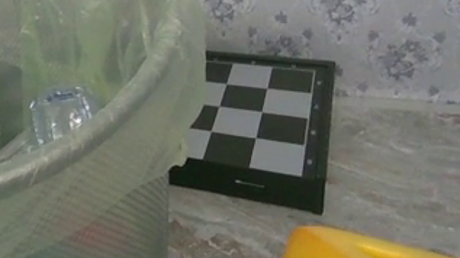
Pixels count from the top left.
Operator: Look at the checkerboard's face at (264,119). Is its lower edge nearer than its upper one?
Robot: Yes.
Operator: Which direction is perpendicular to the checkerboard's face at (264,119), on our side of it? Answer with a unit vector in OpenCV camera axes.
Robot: [0.02, -0.76, -0.65]
